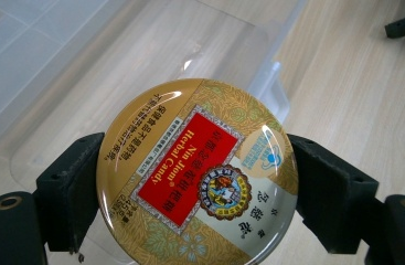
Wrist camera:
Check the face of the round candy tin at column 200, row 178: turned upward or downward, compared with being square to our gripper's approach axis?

Upward

